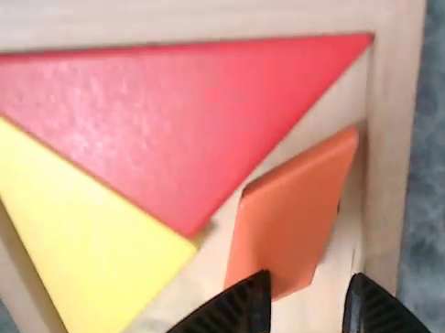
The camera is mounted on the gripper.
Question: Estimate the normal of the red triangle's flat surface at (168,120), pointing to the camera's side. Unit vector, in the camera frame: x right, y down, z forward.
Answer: [-0.18, 0.42, -0.89]

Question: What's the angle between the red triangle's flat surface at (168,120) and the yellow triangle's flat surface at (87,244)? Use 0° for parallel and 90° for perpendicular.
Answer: 1 deg

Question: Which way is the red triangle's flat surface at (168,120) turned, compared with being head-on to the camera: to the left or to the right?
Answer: to the left

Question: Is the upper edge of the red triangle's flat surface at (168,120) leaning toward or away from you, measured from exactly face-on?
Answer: toward me

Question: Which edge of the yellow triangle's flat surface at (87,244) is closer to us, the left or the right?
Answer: the right edge

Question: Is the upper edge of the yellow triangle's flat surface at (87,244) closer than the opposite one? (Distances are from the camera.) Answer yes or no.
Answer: yes

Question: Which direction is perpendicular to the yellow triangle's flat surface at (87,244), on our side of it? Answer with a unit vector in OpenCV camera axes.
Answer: [-0.18, 0.41, -0.90]

